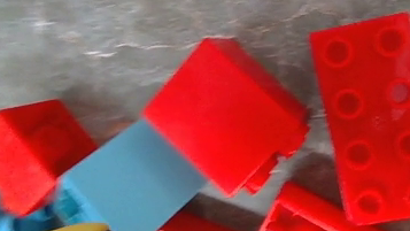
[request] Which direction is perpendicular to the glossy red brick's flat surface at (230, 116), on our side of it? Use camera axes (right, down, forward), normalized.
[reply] (-0.30, 0.14, -0.94)
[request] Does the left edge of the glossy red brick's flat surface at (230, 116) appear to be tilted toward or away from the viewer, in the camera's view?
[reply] away
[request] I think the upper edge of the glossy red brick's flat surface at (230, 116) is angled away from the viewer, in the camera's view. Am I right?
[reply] nope
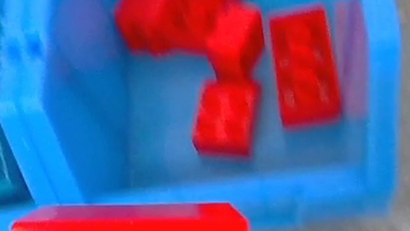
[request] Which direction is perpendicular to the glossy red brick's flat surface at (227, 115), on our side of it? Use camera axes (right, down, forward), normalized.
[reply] (-0.21, -0.46, -0.86)
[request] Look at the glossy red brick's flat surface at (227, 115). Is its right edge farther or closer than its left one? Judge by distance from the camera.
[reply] closer
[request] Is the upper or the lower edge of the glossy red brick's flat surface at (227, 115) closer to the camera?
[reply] lower
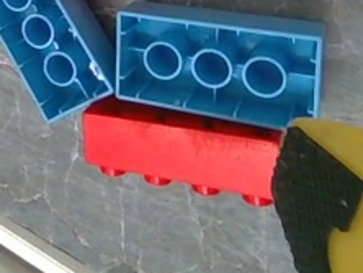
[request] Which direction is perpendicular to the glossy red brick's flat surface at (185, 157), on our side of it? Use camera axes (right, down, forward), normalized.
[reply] (-0.24, 0.45, -0.86)
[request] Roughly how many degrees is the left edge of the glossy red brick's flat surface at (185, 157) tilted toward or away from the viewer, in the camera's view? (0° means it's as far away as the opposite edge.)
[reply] 16° away
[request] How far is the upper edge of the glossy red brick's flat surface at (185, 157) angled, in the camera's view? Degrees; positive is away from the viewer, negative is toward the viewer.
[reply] -29
